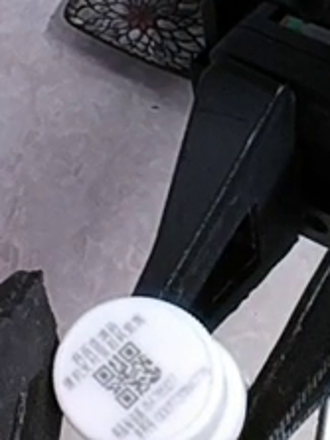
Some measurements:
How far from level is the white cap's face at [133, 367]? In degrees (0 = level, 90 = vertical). 18 degrees.
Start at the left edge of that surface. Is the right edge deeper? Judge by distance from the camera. No.
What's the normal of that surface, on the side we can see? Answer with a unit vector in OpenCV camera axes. (-0.20, -0.21, -0.96)
